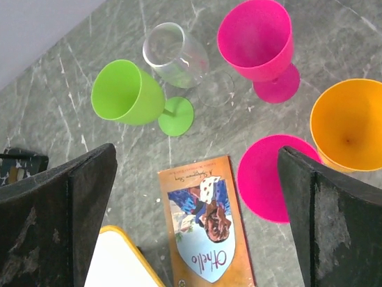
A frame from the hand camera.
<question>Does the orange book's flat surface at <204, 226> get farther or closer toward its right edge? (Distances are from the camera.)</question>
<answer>closer</answer>
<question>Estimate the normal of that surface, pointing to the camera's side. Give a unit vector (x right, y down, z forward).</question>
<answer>x=-0.39, y=-0.12, z=-0.91</answer>
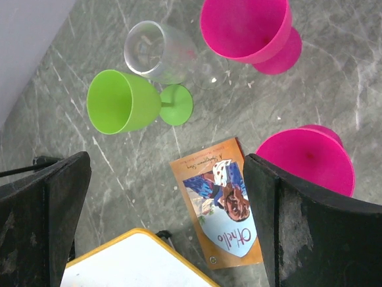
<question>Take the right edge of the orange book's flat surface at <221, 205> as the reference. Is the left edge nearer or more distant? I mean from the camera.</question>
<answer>more distant</answer>
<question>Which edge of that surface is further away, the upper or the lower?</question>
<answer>lower</answer>
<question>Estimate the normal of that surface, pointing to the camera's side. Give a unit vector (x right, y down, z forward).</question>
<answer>x=-0.42, y=0.10, z=-0.90</answer>
